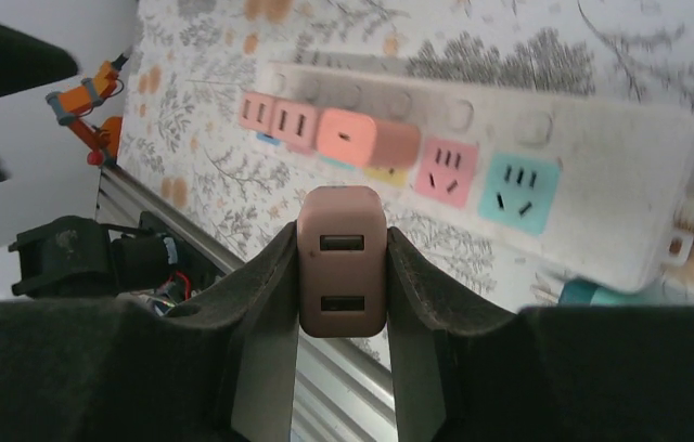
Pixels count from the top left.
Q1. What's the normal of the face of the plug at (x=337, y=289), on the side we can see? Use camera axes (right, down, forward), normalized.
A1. [0.05, 0.24, -0.97]

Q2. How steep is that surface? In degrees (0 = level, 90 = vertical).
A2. 48°.

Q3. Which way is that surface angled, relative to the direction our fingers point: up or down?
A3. Up.

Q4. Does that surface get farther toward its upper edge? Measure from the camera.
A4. No.

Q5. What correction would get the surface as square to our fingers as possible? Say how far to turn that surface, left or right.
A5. Turn it left by 5°.

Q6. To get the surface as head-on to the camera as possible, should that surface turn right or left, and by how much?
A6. Turn it left by 2°.

